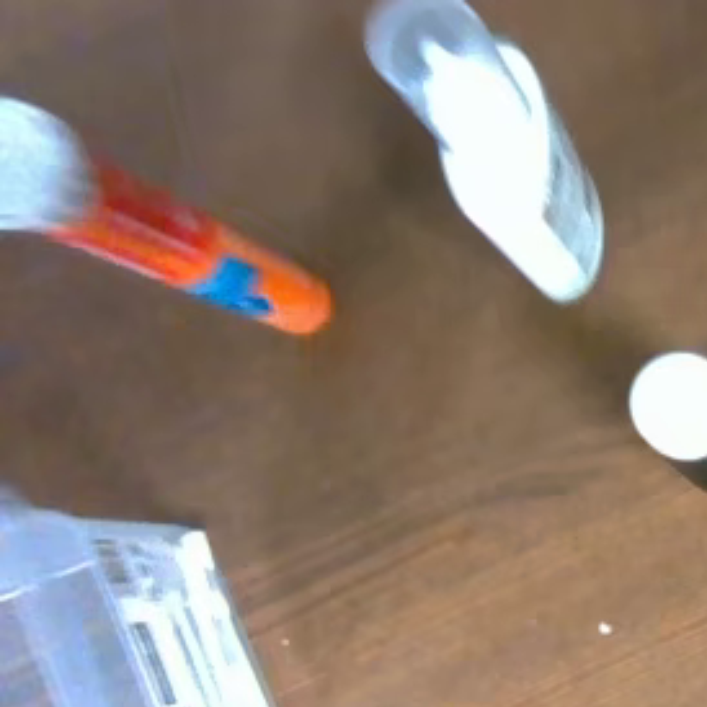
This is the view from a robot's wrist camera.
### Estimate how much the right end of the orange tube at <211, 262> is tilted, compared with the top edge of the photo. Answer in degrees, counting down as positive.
25

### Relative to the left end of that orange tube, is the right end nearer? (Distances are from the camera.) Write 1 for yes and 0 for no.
0

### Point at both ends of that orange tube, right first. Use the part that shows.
<329, 317> and <70, 196>

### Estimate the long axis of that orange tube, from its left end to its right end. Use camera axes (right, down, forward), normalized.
[0.44, 0.19, 0.88]

